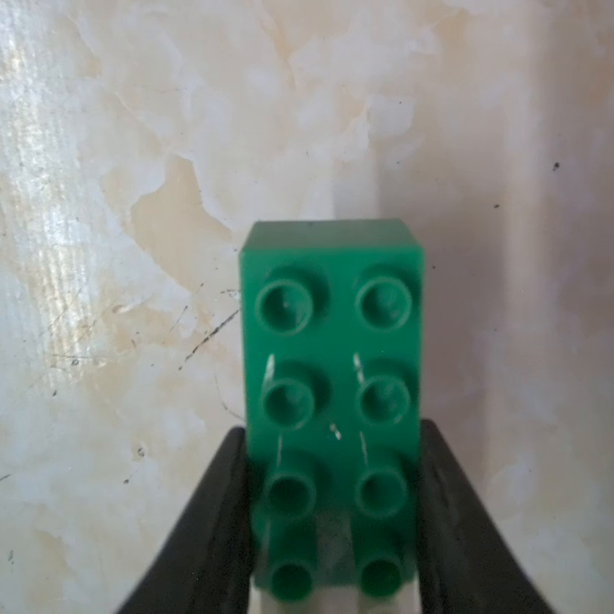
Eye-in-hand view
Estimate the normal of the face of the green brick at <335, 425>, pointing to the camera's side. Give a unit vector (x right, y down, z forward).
[-0.02, 0.33, -0.94]
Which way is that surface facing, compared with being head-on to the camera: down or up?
Down
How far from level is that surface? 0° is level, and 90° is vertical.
6°
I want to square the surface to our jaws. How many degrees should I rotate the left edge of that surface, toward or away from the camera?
Turn it away from the camera by 3°
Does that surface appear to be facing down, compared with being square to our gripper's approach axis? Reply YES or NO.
NO
